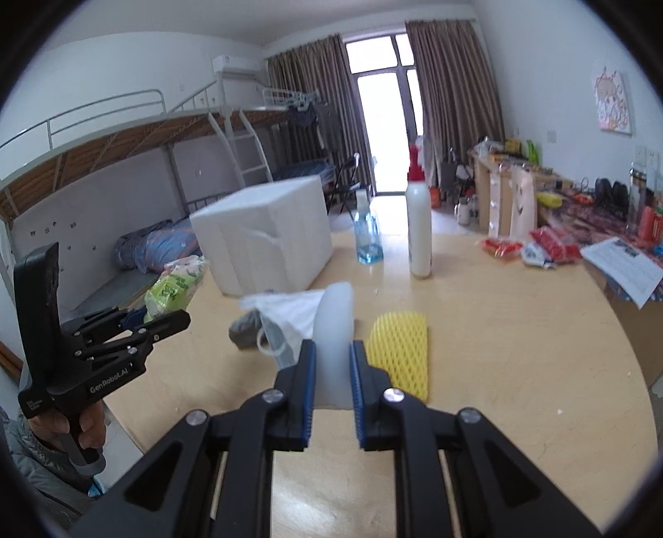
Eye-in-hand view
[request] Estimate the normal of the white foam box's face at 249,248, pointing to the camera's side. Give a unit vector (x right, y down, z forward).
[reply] [-0.33, 0.51, -0.79]
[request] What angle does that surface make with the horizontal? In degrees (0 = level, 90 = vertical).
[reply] 89°.
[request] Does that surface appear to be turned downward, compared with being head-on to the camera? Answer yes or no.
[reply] Yes.
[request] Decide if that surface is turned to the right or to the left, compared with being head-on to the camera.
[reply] Left.
